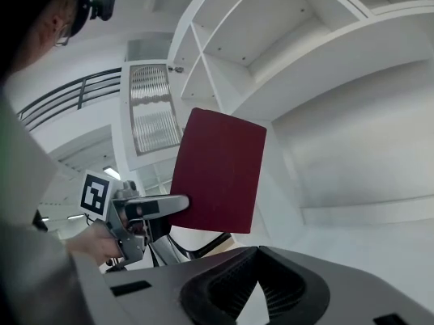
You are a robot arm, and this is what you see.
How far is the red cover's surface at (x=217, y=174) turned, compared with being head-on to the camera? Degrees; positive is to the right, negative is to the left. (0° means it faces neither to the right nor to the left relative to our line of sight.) -7
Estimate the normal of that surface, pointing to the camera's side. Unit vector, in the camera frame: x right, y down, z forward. (-0.13, -0.13, -0.98)
